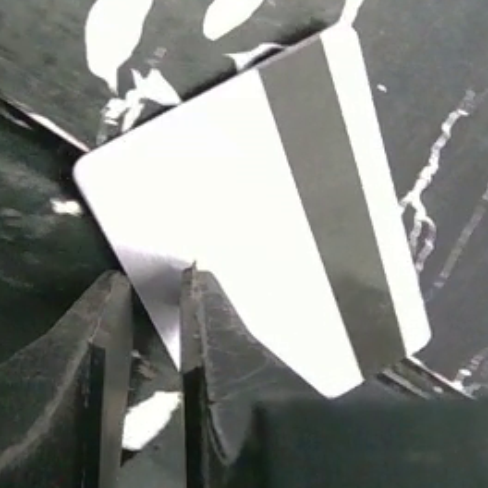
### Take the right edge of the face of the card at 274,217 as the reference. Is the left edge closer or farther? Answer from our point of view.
Closer

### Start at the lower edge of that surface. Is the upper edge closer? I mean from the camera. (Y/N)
Y

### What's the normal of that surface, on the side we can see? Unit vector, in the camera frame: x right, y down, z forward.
[0.43, 0.44, -0.79]

